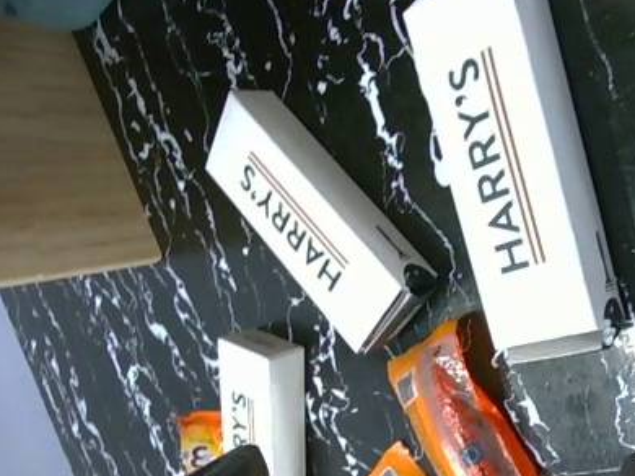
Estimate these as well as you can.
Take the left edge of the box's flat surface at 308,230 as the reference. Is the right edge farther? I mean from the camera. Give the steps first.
Normal (right, down, forward): x=-0.72, y=0.13, z=-0.69
Result: Nope.
